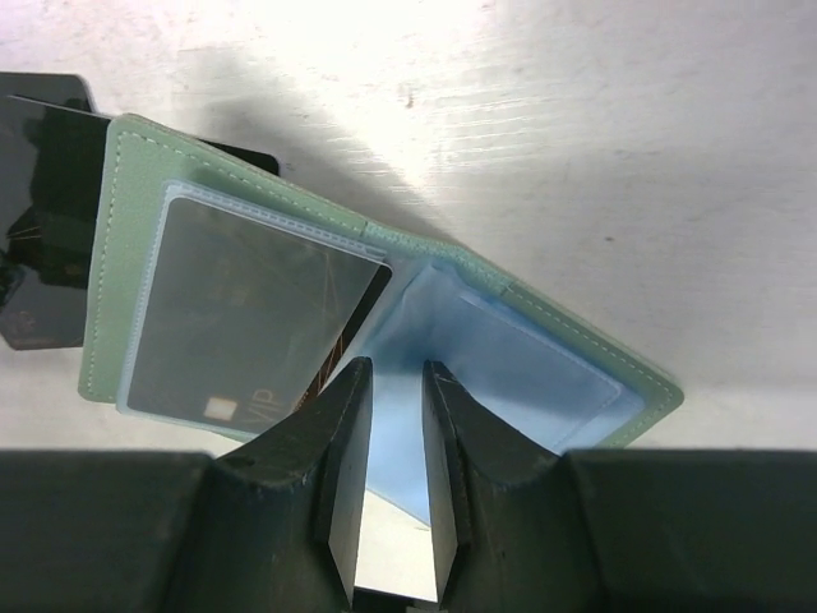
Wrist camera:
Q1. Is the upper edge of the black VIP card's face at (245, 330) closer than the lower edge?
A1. Yes.

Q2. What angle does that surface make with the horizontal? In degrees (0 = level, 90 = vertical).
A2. 20°.

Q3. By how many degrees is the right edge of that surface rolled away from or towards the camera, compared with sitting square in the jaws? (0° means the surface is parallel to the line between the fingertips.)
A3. 3° away.

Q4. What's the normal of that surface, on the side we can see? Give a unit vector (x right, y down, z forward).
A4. (0.06, 0.66, -0.74)

